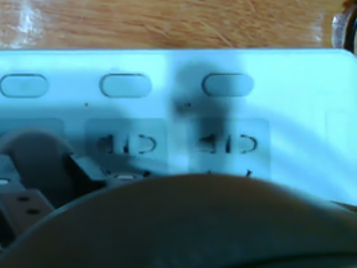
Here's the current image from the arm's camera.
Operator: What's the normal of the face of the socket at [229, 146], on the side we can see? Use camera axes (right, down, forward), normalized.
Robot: [0.38, 0.15, -0.91]
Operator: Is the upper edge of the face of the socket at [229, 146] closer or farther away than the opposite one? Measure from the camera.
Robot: Closer.
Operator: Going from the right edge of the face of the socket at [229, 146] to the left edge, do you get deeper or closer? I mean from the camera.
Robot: Closer.
